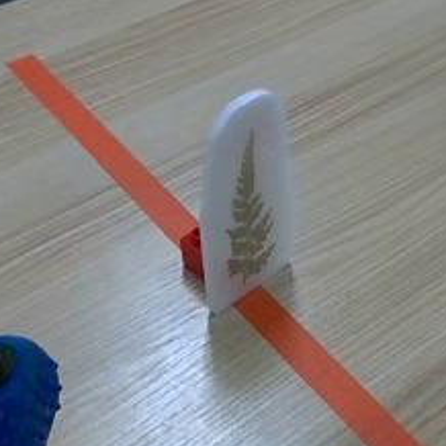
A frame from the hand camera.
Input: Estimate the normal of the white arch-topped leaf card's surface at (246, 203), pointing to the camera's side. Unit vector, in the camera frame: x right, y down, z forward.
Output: x=0.68, y=0.46, z=-0.57
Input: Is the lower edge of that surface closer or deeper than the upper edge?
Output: deeper
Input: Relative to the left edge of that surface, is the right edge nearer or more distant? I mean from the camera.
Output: more distant
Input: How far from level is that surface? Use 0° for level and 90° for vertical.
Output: 85 degrees
